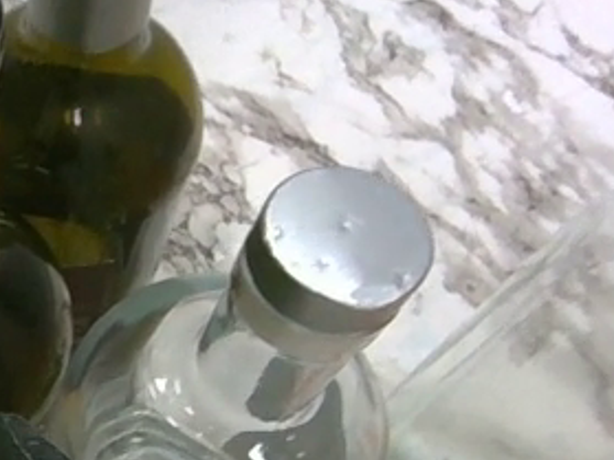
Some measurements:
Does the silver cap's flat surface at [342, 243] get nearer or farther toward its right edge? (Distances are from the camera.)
Farther.
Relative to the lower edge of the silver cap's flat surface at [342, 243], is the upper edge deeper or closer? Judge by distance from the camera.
Deeper.
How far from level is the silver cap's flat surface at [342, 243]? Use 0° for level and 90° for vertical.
3°.
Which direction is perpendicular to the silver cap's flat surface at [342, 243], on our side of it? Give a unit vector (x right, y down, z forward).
(0.27, -0.51, -0.82)
